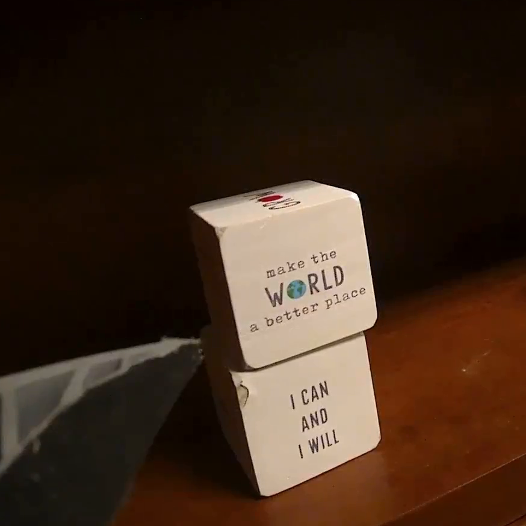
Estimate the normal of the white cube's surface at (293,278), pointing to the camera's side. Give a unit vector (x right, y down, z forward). x=0.31, y=0.21, z=-0.93
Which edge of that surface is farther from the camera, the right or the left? right
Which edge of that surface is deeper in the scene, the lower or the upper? lower
